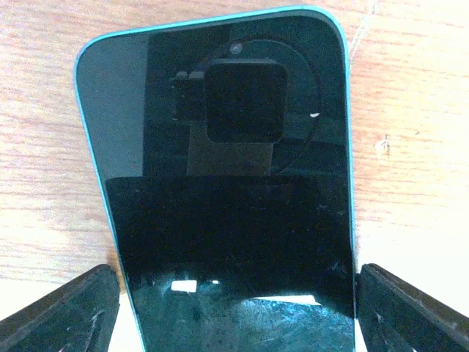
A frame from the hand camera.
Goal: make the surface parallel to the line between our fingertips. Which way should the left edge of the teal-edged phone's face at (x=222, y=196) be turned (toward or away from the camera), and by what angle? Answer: 0°
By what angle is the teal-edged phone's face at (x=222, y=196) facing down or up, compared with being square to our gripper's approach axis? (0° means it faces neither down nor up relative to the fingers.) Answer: 11° up
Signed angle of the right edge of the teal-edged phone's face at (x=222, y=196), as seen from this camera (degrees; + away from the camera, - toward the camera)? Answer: -3
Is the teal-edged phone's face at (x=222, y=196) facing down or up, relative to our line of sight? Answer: down
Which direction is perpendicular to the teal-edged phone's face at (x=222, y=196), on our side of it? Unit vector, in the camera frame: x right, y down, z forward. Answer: (-0.01, 0.23, -0.97)
